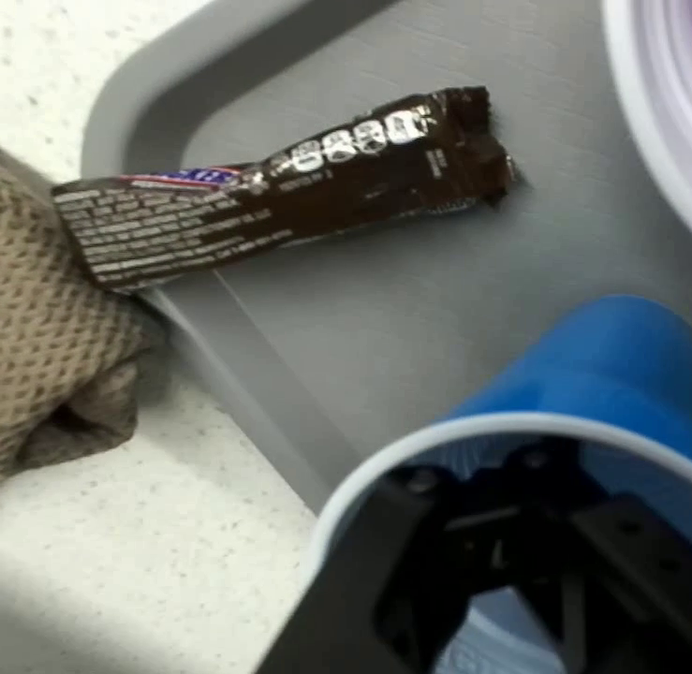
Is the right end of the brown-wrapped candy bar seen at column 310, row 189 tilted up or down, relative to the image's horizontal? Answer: Up
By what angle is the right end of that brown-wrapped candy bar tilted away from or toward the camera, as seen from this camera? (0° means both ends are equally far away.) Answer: 18° toward the camera
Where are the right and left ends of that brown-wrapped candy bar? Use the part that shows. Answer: column 502, row 131 and column 79, row 258
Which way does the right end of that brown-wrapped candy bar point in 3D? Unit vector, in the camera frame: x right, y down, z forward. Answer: (0.90, -0.30, -0.31)
